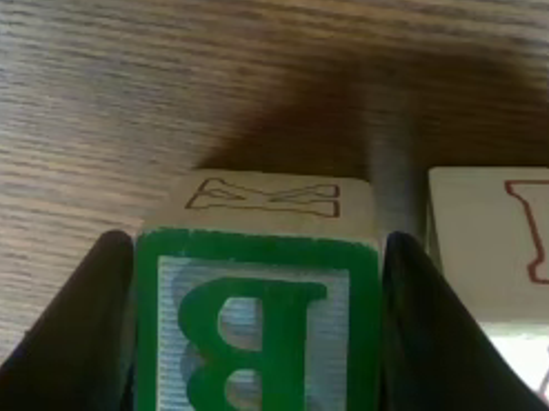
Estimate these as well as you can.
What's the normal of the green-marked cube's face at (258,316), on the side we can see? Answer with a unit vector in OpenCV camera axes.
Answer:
x=-0.06, y=0.30, z=-0.95
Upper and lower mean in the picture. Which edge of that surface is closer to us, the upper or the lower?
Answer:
upper
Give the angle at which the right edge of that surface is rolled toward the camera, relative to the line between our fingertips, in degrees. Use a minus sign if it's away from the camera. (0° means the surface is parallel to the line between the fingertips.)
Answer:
5
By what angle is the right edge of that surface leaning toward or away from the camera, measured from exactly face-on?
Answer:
toward by 5 degrees
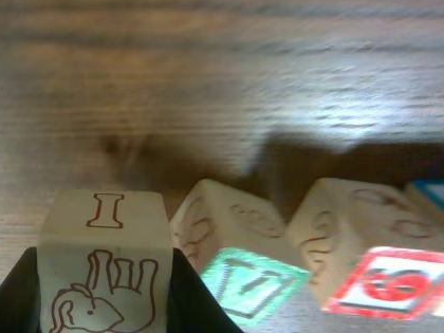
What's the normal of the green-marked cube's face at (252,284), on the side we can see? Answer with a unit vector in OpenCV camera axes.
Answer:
x=0.27, y=0.42, z=-0.86
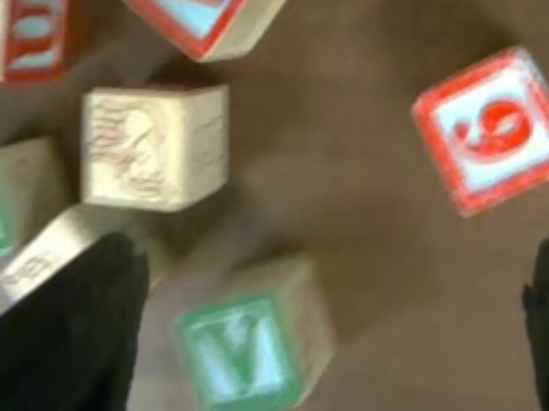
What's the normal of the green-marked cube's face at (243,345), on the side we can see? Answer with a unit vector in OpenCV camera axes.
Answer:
x=-0.33, y=0.23, z=-0.92
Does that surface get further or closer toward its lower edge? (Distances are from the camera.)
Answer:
further
